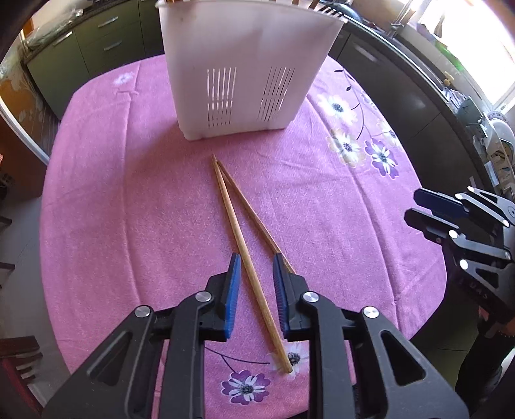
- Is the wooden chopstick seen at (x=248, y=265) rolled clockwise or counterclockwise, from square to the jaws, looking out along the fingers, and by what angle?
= Counterclockwise by 22 degrees
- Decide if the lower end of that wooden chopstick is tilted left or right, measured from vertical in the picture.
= Right
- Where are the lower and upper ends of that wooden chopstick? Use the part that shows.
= (x=289, y=372) and (x=213, y=155)
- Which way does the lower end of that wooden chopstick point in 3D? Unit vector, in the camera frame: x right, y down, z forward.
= [0.33, 0.91, -0.25]
